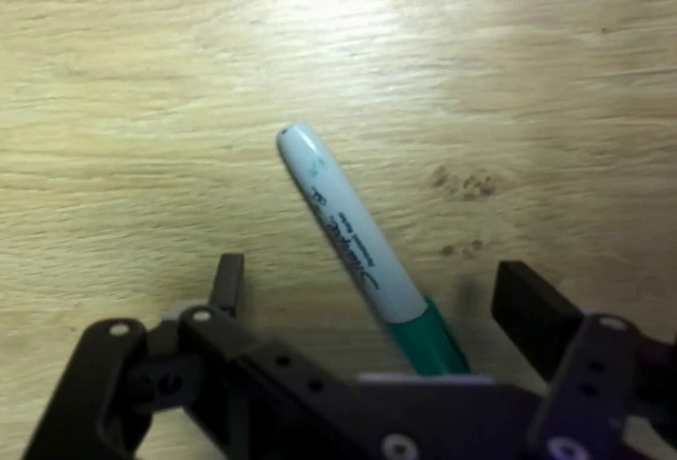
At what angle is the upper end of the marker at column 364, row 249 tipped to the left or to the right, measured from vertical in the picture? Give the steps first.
Ends: upper column 286, row 127; lower column 449, row 382
Result: 33° left
